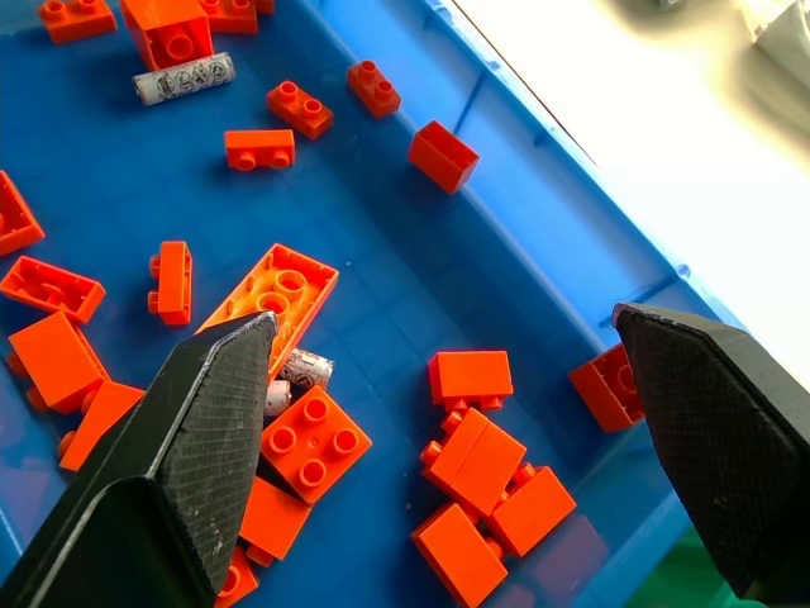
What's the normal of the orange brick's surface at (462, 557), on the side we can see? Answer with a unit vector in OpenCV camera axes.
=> [0.22, -0.40, -0.89]
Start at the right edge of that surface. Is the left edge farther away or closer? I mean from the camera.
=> closer
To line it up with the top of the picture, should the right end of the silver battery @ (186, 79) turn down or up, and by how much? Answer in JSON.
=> {"turn": "down", "degrees": 17}
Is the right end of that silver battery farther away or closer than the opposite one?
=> farther away
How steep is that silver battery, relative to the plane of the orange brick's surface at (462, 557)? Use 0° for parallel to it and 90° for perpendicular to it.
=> 1°
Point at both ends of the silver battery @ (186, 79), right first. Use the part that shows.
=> (233, 65) and (138, 94)
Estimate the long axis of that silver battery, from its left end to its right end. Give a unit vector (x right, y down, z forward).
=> [0.80, -0.46, 0.39]
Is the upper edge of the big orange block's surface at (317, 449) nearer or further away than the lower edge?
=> further away
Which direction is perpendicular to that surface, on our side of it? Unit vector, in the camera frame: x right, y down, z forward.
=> [0.22, -0.47, -0.85]
